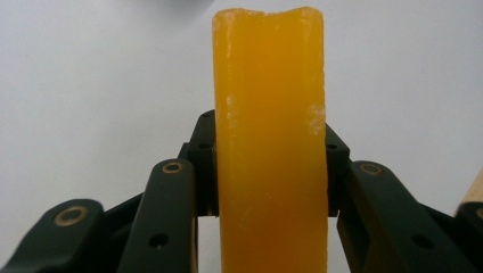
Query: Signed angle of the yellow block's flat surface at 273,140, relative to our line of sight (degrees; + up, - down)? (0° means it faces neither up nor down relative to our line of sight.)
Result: -4
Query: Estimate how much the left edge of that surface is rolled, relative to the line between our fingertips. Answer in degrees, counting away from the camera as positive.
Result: -2
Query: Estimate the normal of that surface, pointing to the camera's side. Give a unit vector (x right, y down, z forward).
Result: x=0.03, y=0.05, z=-1.00
